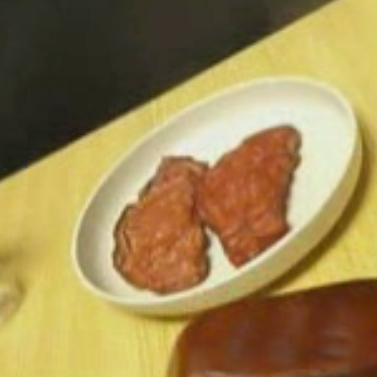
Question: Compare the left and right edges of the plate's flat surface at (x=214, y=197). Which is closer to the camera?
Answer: the right edge

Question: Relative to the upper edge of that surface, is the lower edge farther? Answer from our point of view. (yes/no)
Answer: no

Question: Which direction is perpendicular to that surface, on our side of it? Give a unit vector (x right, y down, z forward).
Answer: (-0.52, -0.66, -0.54)

